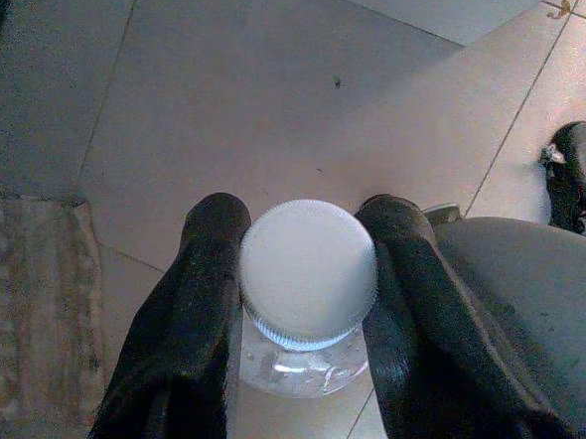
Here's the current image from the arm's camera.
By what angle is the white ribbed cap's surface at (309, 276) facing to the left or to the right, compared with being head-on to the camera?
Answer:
6° right
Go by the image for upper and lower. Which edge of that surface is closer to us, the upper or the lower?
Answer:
Lower
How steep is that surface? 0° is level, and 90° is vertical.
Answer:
28°
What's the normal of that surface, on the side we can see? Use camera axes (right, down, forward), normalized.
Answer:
x=0.06, y=-0.32, z=-0.95
